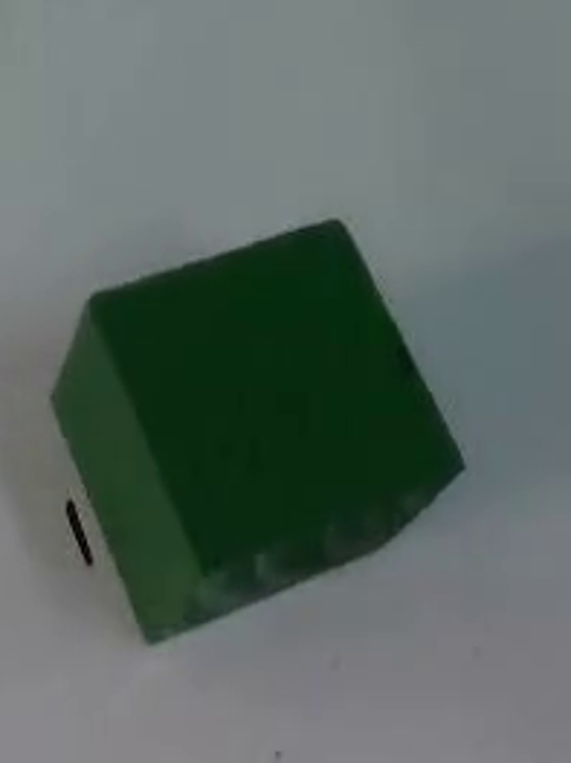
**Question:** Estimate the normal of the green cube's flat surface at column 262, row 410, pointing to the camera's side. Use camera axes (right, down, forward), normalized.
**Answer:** x=0.15, y=-0.36, z=-0.92

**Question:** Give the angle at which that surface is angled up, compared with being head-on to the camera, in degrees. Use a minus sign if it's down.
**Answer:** 20

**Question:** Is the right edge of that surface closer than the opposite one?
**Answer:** nope

